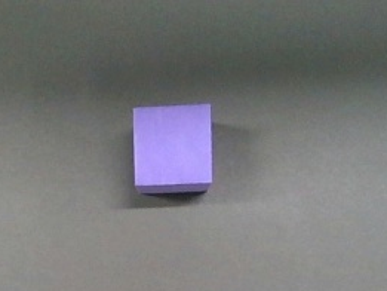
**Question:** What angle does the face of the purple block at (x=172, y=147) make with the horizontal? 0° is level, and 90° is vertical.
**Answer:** 3°

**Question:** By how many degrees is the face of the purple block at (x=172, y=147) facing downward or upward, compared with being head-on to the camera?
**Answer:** 9° up

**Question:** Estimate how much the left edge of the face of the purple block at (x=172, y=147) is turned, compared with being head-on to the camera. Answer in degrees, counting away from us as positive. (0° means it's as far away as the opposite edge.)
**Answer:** 3

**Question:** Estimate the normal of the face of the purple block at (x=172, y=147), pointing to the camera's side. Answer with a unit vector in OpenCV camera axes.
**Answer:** x=-0.02, y=-0.16, z=-0.99

